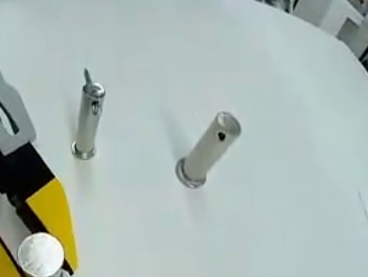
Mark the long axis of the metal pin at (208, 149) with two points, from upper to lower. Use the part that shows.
(233, 116) and (182, 182)
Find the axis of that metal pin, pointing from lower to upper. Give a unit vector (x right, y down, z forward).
x=0.40, y=-0.59, z=-0.70
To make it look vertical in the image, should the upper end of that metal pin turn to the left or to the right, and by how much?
turn it 38° to the left
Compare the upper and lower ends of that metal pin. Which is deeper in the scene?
the lower end
